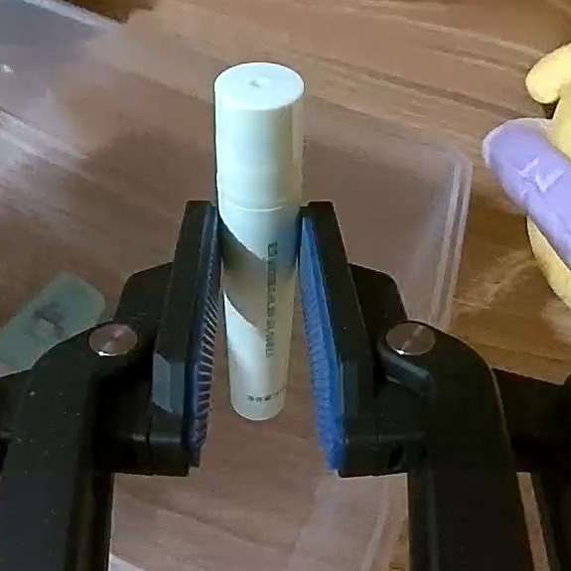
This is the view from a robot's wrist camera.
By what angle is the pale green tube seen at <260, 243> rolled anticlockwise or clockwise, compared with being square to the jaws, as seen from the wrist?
anticlockwise by 1 degree

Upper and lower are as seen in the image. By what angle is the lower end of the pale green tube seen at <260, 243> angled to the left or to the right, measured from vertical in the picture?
0 degrees

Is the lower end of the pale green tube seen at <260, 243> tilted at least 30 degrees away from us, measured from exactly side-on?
yes

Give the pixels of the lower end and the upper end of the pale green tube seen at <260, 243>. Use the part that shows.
<261, 421> and <259, 62>

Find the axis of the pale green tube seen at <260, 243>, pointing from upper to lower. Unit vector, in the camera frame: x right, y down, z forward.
(-0.02, 0.72, 0.69)

